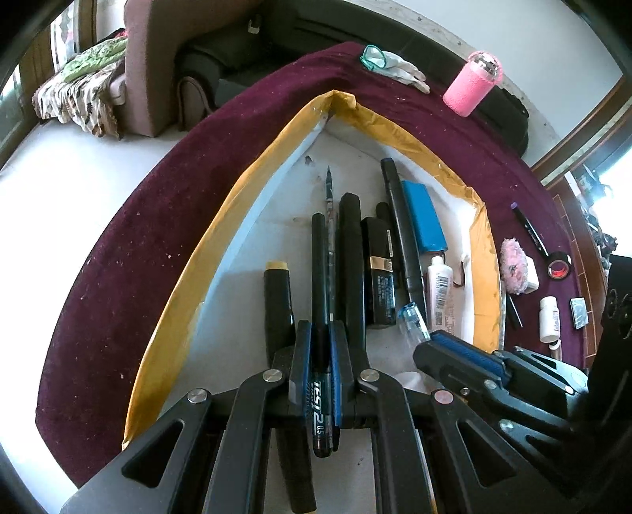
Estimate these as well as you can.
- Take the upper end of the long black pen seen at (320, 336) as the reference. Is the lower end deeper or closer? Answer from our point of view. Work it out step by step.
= Ends: lower (321, 457); upper (318, 213)
Axis, upper to lower (right, down, forward): (0.00, 0.84, -0.54)
Result: closer
